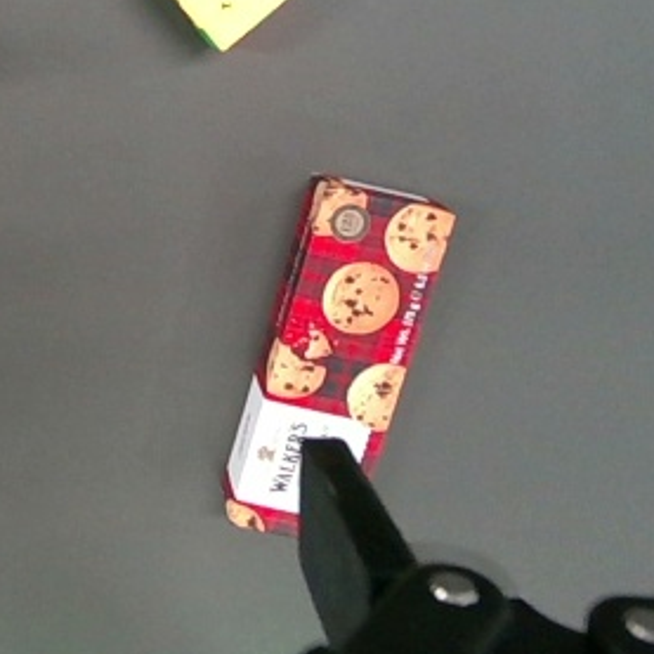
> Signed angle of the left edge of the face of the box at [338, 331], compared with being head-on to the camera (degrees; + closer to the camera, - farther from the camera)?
15
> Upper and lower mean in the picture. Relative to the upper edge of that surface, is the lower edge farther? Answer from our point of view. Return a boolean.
True
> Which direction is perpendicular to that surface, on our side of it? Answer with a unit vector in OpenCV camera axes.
(0.23, 0.37, -0.90)
